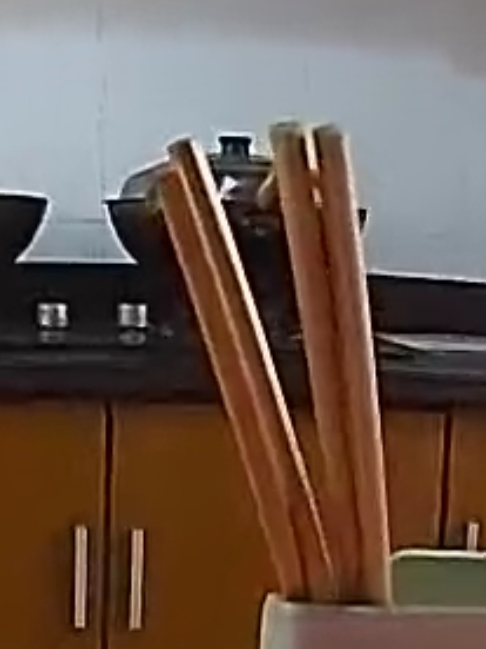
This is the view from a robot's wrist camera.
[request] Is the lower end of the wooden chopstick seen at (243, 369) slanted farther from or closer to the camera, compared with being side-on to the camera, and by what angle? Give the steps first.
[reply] Ends: lower (310, 599); upper (170, 141)
Axis, upper to lower (right, down, forward): x=0.28, y=0.95, z=0.12
Result: farther by 9°
